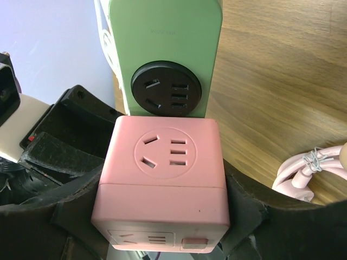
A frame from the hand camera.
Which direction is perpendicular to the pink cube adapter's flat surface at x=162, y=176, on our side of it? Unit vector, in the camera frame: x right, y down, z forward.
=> x=0.03, y=-0.65, z=-0.76
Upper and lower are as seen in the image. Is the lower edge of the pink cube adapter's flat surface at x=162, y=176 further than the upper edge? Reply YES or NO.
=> NO
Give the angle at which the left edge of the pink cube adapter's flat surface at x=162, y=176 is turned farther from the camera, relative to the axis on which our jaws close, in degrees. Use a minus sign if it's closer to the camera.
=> -3
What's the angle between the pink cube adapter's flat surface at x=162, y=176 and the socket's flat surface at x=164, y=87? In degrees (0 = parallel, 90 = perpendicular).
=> 87 degrees.
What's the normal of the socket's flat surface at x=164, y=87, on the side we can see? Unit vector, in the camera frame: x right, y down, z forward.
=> x=-0.06, y=0.78, z=-0.62
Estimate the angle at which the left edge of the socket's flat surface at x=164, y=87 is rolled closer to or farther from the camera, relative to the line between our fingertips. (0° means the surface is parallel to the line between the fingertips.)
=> 3 degrees farther from the camera.
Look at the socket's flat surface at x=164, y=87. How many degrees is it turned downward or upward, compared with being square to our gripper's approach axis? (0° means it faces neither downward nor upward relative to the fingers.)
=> 2 degrees downward.
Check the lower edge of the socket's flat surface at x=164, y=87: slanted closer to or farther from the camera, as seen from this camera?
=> Farther from the camera.
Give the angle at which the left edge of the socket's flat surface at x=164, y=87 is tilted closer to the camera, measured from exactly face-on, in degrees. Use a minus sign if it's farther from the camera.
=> -7
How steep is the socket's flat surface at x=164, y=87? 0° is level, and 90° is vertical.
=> 54 degrees.
